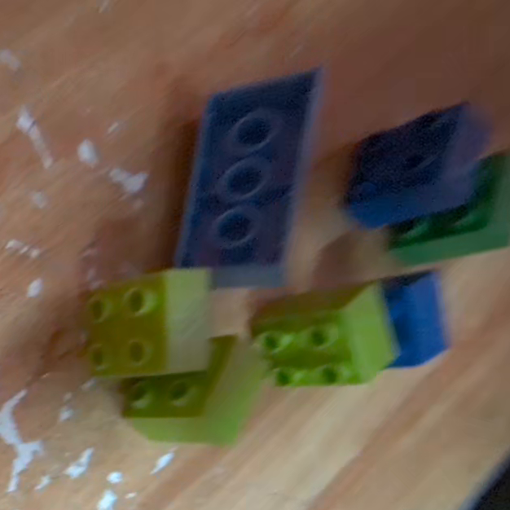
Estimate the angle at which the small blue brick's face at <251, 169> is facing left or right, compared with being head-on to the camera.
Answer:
9 degrees left.
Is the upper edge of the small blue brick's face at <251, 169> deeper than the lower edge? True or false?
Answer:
True.
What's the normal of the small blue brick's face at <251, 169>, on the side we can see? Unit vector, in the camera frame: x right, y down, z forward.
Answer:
x=-0.12, y=-0.30, z=-0.95
